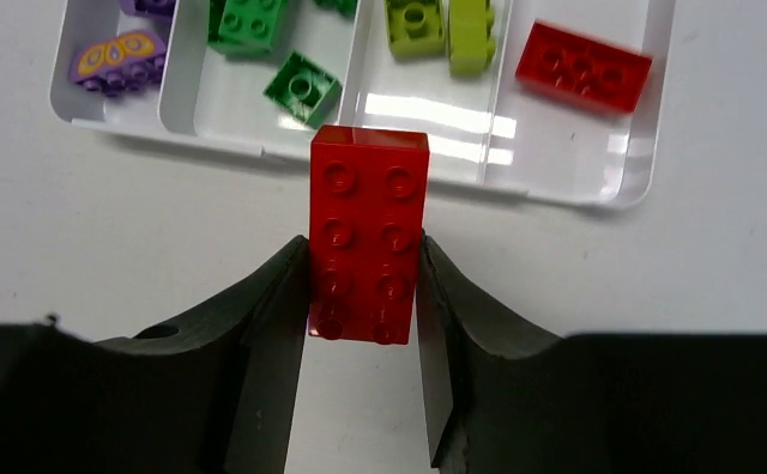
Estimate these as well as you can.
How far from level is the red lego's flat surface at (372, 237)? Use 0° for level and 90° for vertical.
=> 21°
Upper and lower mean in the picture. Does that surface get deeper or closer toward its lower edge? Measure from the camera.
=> deeper
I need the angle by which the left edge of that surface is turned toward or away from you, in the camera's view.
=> away by 5°
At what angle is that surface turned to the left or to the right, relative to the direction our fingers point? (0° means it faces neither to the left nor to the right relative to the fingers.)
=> left by 4°
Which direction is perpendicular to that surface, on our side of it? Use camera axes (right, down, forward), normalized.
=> [-0.06, 0.41, -0.91]
